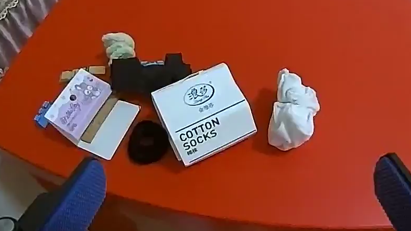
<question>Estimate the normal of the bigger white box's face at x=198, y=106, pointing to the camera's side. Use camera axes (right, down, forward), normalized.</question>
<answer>x=0.00, y=-0.29, z=-0.96</answer>
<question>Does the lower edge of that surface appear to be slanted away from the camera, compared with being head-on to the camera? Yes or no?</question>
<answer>no</answer>
